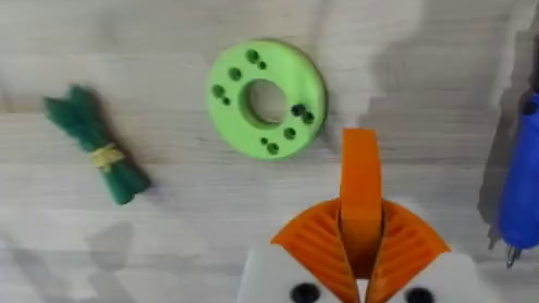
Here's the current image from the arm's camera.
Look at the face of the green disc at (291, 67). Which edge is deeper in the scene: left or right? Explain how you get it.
Normal (right, down, forward): (-0.29, 0.31, -0.90)
Result: left
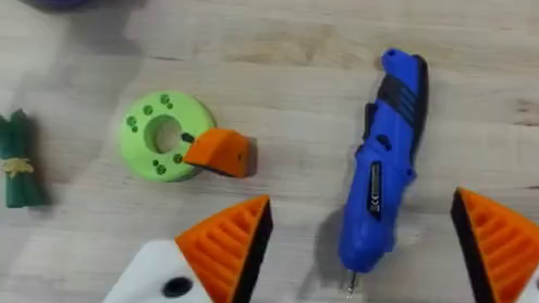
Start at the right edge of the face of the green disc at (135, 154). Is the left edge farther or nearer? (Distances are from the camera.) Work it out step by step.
Normal (right, down, forward): (-0.25, -0.19, -0.95)
Result: farther
